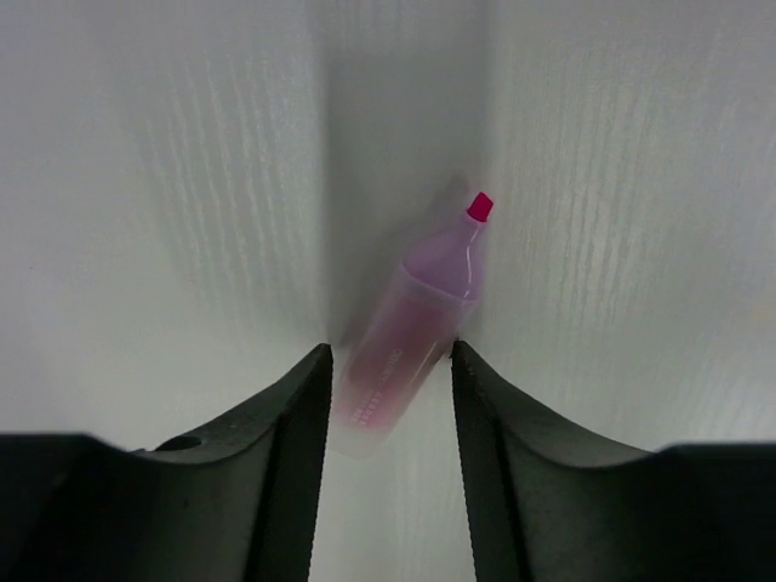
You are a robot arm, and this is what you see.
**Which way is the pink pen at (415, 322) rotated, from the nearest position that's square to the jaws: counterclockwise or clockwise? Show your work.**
Ends: upper (488, 196); lower (341, 451)
Axis, lower to upper (right, down, forward): (0.39, -0.76, -0.52)
Fingers: (0.01, -0.77, 0.64)
Result: CW

